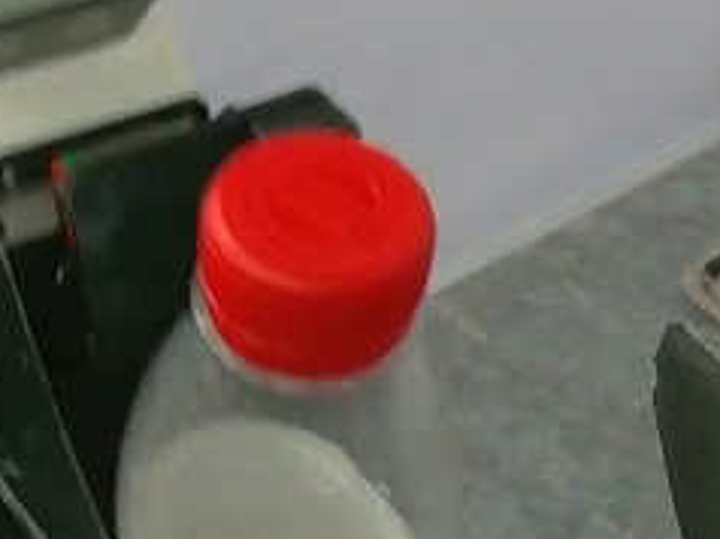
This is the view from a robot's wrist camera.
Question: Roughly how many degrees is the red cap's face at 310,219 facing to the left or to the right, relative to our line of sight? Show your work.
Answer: Normal (right, down, forward): [-0.01, -0.62, -0.78]
Result: 3° to the left.

